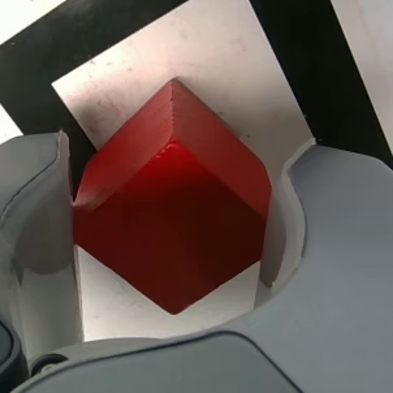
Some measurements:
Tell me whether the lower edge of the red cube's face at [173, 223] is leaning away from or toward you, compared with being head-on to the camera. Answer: away from me
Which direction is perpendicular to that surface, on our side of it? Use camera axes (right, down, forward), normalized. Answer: [0.05, 0.47, -0.88]
